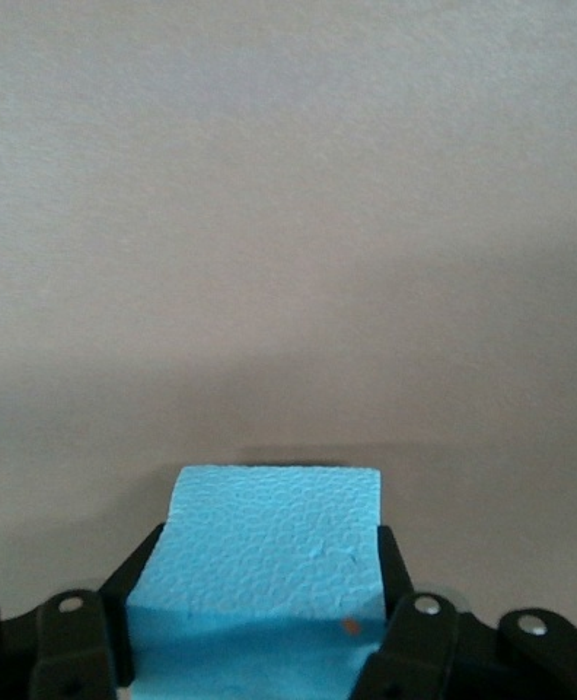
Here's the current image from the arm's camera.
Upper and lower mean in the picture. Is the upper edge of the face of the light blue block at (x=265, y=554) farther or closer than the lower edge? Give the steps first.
Normal (right, down, forward): [-0.02, -0.93, -0.37]
Result: farther
